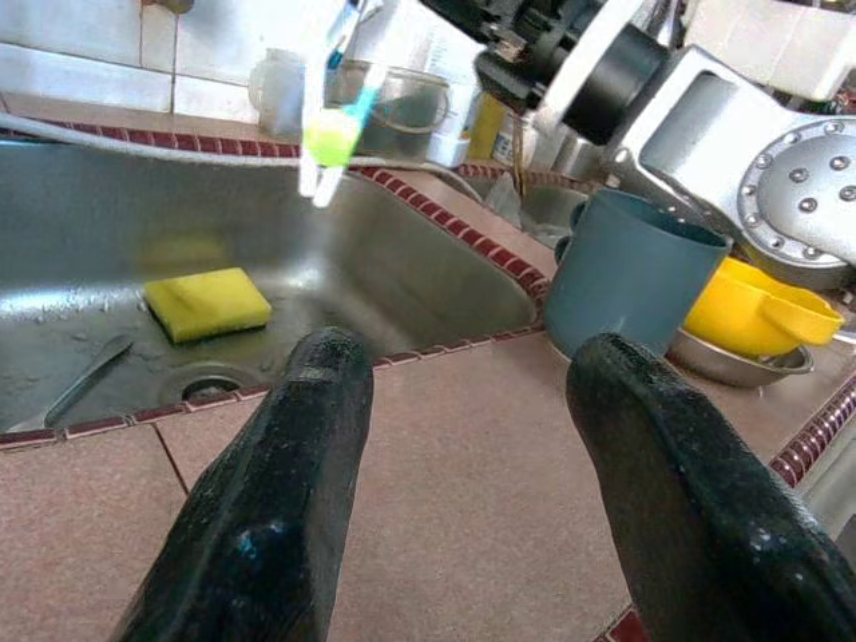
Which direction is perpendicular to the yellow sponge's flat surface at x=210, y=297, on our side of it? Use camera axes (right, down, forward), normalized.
x=0.39, y=-0.64, z=-0.66
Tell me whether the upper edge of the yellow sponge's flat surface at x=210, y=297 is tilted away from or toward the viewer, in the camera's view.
Away.
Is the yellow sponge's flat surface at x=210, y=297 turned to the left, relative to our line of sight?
No.
